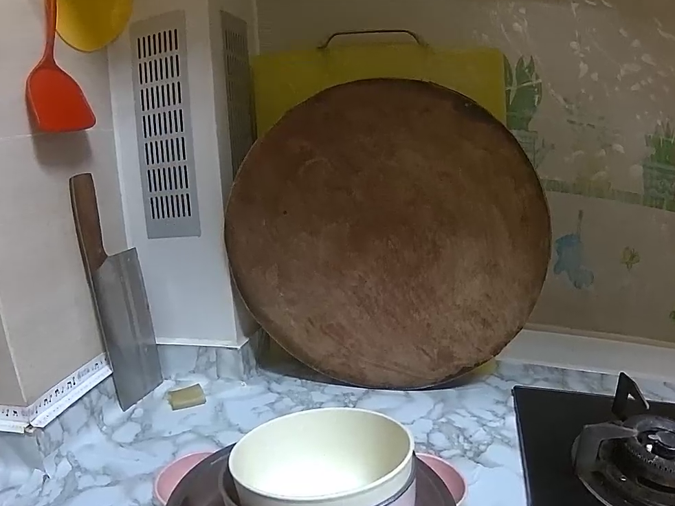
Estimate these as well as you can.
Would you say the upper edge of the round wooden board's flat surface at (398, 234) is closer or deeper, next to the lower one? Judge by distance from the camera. closer
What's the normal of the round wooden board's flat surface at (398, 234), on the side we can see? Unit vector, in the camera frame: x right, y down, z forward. [-0.15, 0.25, -0.96]
